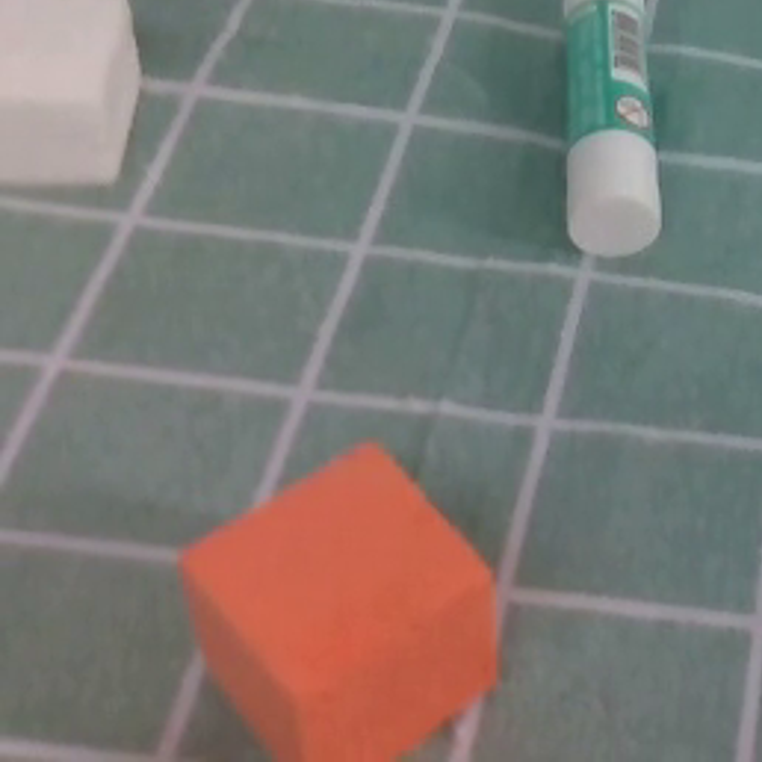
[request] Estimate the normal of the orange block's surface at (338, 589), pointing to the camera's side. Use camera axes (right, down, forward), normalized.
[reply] [-0.04, -0.60, -0.80]
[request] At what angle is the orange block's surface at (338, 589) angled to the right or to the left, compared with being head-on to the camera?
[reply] 4° to the left
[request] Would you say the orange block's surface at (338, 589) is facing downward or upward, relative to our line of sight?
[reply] upward
